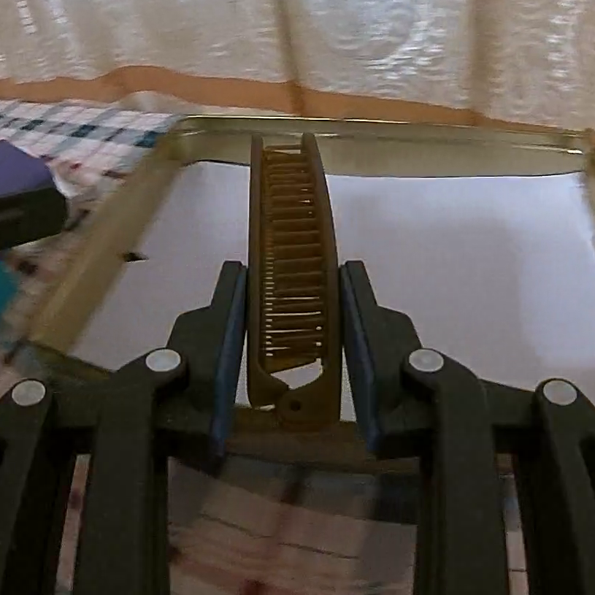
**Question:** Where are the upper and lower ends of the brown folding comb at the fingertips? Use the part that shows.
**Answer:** (291, 134) and (292, 429)

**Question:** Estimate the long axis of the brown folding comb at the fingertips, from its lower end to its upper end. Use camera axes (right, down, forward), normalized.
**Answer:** [-0.01, -0.91, 0.41]

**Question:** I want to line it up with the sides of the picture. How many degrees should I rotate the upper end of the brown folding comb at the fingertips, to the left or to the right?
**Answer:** 0°

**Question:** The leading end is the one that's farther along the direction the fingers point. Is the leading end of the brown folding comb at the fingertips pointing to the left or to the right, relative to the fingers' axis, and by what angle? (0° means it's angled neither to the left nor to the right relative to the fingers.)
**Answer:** 0°

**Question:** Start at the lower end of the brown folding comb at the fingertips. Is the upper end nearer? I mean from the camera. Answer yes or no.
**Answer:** No

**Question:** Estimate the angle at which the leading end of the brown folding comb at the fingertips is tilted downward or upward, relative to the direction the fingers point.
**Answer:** Up by 33°

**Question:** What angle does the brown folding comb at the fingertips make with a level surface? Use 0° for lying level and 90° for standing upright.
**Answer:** 12°

